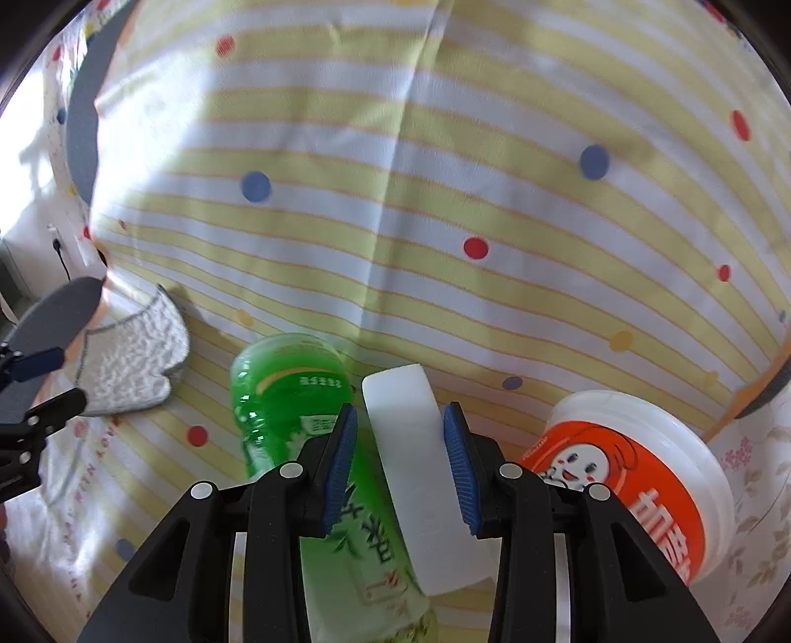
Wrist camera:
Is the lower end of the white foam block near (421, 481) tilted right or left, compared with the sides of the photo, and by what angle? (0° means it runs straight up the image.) right by 17 degrees
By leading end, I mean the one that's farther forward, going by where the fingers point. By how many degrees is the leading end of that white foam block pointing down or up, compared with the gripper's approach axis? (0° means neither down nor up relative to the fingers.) up by 41 degrees
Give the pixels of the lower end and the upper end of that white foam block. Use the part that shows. (455, 590) and (389, 369)
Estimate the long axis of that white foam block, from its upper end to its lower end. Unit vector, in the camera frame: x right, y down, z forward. (0.25, 0.77, -0.58)
